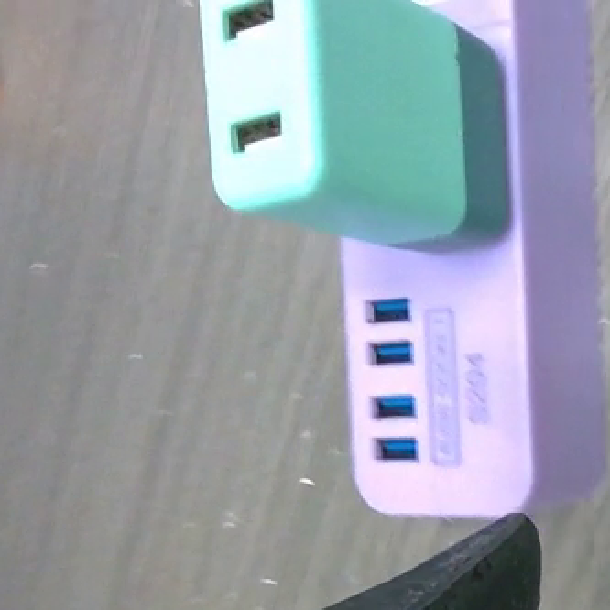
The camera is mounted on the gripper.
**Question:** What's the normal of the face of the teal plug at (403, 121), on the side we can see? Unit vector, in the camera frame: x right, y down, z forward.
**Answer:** [0.61, -0.09, -0.78]

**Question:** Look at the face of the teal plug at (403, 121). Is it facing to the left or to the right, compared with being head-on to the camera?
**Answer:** Right

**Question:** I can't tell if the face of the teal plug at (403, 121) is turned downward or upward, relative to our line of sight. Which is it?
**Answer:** Up

